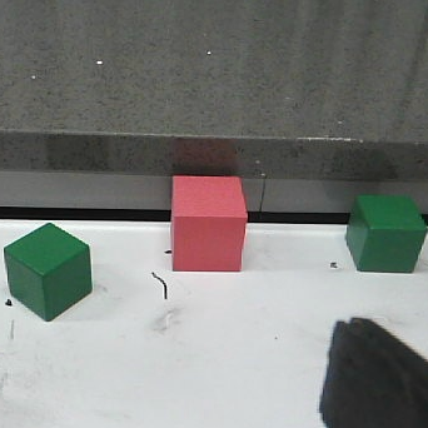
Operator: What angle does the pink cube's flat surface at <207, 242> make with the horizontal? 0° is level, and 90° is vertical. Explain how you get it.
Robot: Normal (right, down, forward): x=0.05, y=0.62, z=-0.78
Up: x=0.08, y=-0.80, z=-0.59
Result: 88°
